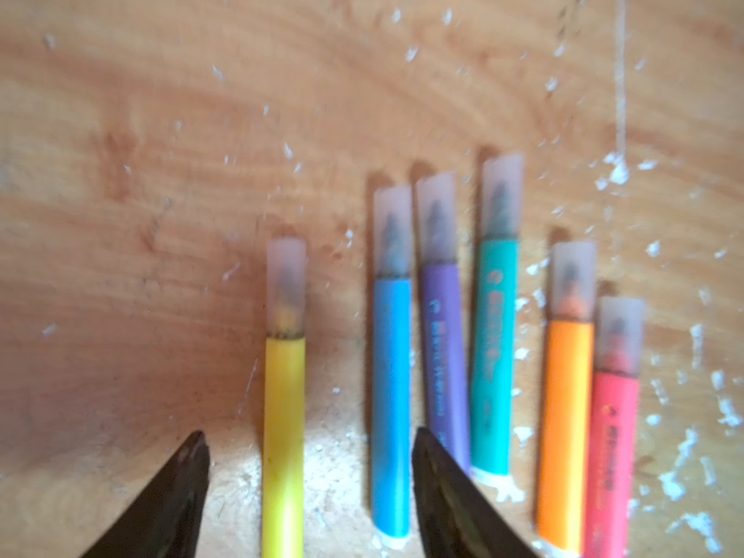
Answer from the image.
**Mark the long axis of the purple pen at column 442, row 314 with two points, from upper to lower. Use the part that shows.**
column 434, row 175 and column 451, row 470

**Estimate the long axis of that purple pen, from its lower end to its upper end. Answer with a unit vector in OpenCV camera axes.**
[-0.05, -1.00, 0.02]

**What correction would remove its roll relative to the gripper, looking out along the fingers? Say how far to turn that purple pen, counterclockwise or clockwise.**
Turn it clockwise by 2°

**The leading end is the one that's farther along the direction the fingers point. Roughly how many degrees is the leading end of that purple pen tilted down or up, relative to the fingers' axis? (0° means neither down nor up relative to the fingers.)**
Up by 60°

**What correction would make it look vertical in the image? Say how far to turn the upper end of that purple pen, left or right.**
Turn it right by 3°

